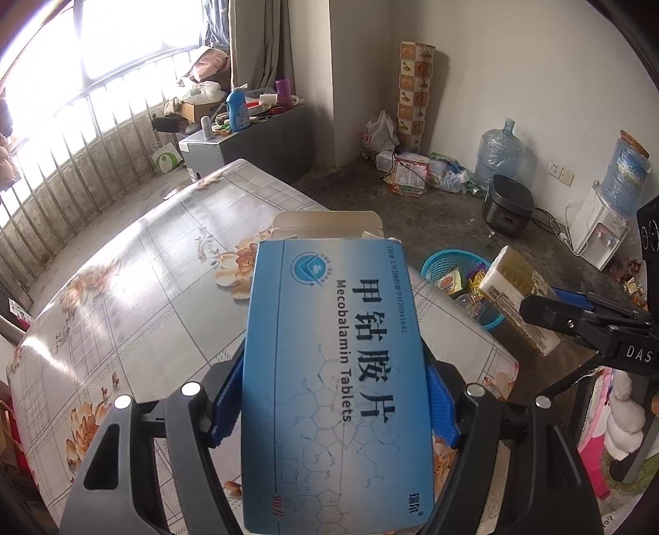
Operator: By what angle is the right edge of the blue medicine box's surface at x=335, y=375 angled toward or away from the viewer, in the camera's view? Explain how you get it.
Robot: Normal (right, down, forward): [0.02, -0.57, -0.82]
Result: Away by 3 degrees
